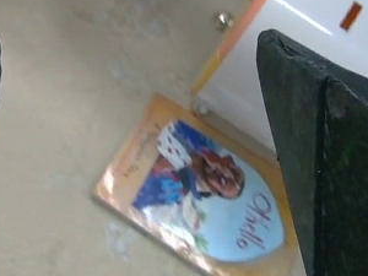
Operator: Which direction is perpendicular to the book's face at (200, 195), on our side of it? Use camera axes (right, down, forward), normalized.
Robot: (0.25, -0.29, -0.93)
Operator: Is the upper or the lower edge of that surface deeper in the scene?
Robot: Upper
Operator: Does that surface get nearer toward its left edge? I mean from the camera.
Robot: Yes
